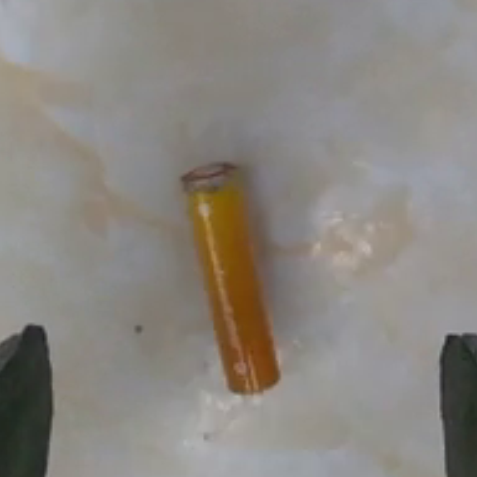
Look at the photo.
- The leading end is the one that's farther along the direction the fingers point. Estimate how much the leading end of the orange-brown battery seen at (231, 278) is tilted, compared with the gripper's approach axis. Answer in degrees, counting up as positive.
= 50
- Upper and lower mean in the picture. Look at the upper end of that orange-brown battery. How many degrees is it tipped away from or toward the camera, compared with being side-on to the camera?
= 13 degrees toward
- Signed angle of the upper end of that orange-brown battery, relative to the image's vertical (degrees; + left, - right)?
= 12
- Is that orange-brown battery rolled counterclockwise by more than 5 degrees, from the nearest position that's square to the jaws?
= yes
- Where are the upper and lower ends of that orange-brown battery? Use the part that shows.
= (207, 165) and (255, 393)
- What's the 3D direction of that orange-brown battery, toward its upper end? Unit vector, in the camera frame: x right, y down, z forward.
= (-0.20, -0.96, -0.19)
